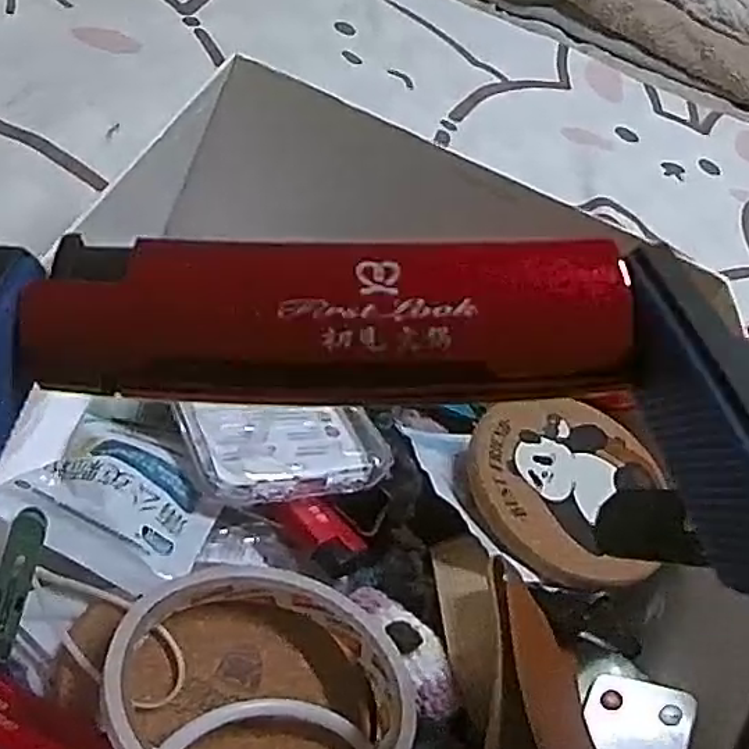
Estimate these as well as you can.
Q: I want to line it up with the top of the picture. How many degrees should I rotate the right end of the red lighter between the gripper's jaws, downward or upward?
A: Turn it 1° up
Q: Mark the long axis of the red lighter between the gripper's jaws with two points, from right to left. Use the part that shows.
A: (633, 321) and (19, 306)
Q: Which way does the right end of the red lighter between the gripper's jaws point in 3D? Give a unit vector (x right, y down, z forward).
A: x=1.00, y=0.02, z=0.03
